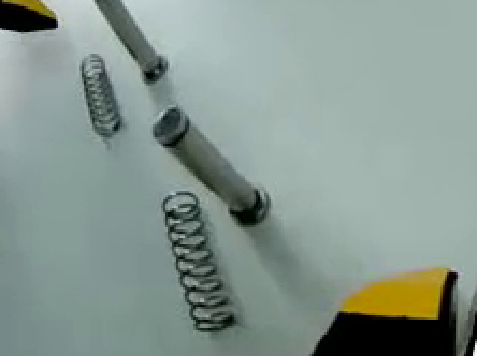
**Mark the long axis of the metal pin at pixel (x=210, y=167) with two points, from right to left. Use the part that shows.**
(x=264, y=216) and (x=160, y=114)

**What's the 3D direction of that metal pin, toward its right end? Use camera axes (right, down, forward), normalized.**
(0.44, 0.41, 0.80)

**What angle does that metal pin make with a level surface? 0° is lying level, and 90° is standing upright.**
89 deg.

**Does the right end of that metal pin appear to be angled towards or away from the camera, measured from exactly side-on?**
Away.

